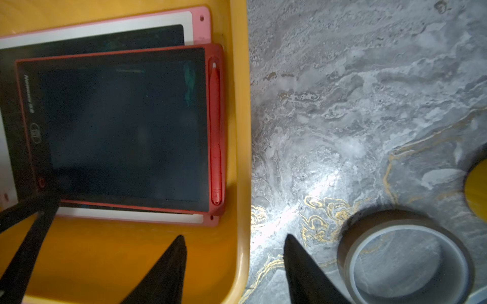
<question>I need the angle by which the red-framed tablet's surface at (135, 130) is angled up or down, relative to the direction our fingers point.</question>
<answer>18 deg up</answer>
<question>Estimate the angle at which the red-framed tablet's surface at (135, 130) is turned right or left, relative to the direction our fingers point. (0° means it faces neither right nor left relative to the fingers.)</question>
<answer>8 deg left</answer>
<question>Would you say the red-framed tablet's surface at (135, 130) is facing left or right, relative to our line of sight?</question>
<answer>left</answer>
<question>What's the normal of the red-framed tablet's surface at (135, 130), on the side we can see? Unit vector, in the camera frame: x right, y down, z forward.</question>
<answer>[-0.11, 0.16, -0.98]</answer>
